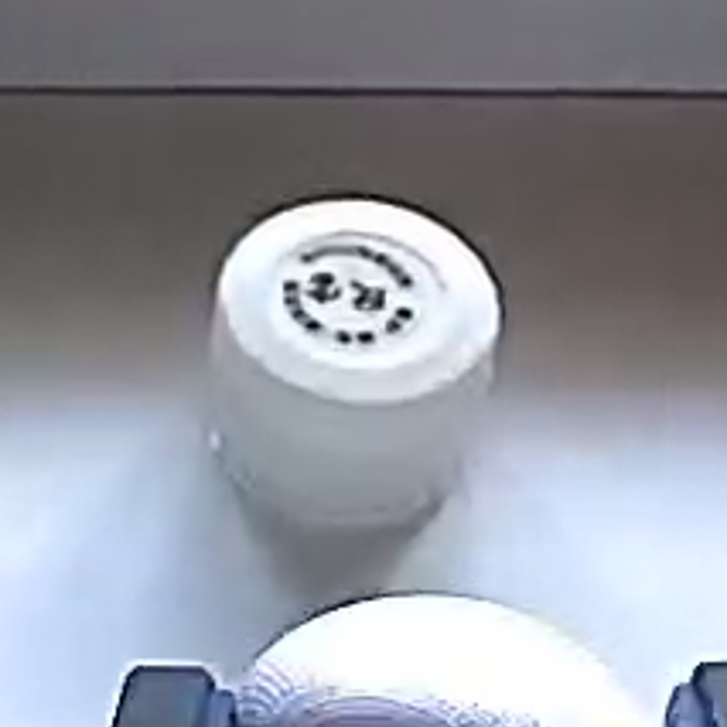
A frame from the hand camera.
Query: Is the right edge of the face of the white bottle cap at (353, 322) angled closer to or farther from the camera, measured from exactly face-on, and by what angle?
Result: 6 degrees farther from the camera
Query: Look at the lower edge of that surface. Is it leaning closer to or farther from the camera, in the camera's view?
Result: closer to the camera
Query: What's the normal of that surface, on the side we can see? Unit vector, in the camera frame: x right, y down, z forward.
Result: [0.08, -0.63, -0.78]
